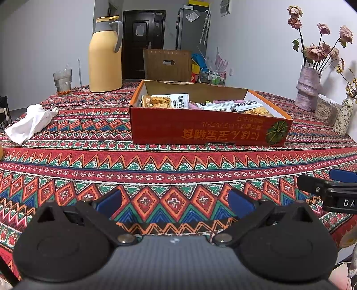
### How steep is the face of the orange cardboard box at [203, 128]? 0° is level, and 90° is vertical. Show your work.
Normal (right, down, forward): (0.09, 0.61, -0.79)
Up: (0.08, -0.84, -0.53)
Result: 85 deg

